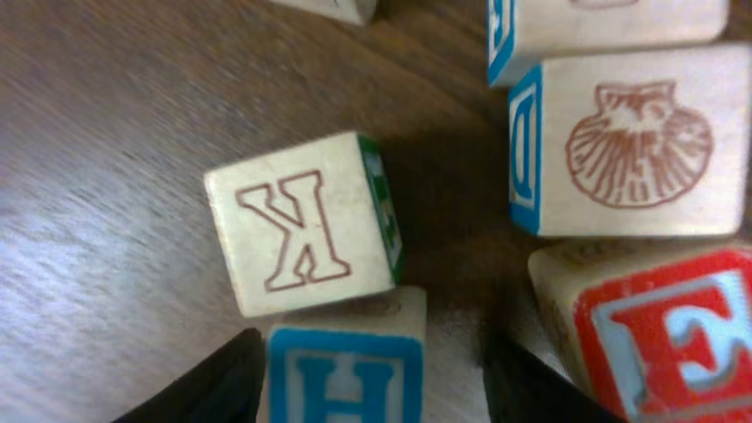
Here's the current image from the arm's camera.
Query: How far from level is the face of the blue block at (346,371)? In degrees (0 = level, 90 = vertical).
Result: 0°
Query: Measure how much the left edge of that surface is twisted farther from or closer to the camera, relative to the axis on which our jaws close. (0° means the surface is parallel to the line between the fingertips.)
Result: 7° farther
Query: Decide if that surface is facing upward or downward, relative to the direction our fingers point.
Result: up
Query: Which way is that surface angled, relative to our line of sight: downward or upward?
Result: down
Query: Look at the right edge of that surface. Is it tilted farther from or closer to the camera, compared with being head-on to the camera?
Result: closer
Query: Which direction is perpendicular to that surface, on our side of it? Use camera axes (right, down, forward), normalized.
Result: (-0.12, 0.09, -0.99)
